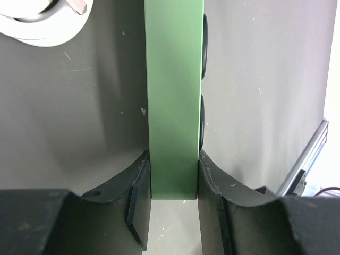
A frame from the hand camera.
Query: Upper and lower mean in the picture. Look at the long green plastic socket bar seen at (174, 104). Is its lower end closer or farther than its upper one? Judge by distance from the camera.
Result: farther
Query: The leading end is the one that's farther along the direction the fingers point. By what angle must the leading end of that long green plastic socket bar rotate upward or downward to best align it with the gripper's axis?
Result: turn it downward by 56 degrees
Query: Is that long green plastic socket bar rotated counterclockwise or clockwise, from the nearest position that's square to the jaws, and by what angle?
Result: clockwise by 1 degree
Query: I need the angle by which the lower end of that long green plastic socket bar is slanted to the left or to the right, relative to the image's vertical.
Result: to the left by 1 degree
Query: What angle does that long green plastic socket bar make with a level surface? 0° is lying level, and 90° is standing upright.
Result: 0 degrees
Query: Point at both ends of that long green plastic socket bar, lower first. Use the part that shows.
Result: (173, 199) and (175, 0)
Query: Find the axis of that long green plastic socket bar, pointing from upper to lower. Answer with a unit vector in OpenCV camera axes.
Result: [-0.01, 0.96, 0.27]
